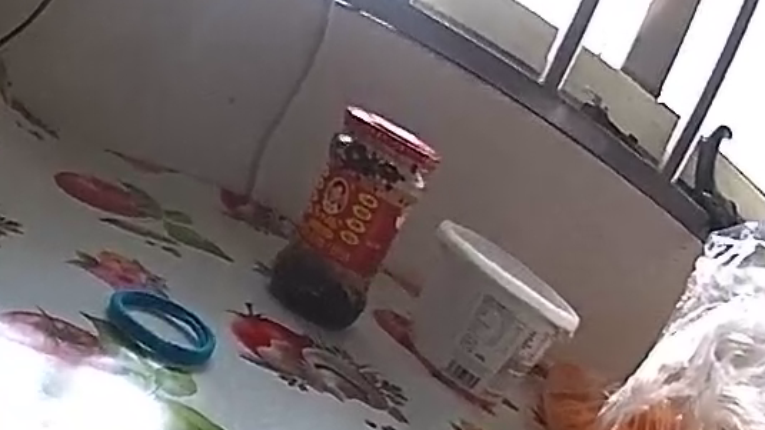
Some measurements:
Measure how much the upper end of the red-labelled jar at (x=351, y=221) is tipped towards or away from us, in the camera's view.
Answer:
12 deg towards.
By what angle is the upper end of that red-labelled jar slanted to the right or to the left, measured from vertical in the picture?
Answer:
24 deg right.
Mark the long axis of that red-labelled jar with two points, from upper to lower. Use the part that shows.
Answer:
(x=393, y=123) and (x=305, y=318)
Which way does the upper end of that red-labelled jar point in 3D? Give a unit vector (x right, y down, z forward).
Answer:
(0.44, -0.88, -0.18)
